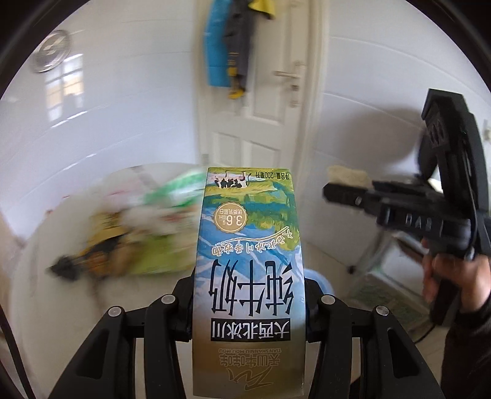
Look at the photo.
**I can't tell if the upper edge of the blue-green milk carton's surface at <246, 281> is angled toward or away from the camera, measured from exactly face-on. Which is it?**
Away.

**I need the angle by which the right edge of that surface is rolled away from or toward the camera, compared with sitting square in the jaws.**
0 degrees.

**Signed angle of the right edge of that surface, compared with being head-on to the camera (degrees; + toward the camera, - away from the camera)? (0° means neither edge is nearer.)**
-1

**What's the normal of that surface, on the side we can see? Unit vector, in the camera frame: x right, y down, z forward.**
x=0.01, y=-0.56, z=-0.83

